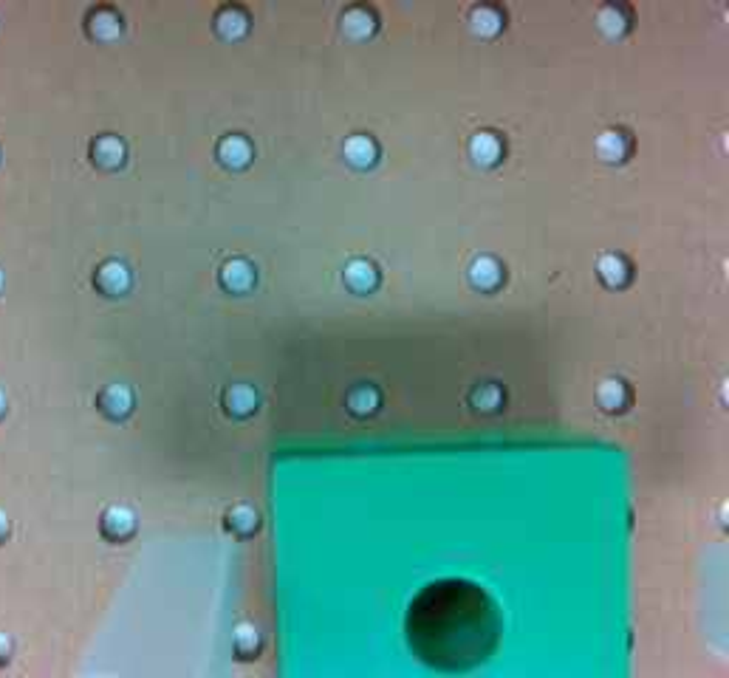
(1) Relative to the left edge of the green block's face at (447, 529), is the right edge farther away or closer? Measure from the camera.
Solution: Farther away
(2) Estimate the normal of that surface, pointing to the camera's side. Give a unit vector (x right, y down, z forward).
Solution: [0.11, 0.04, -0.99]
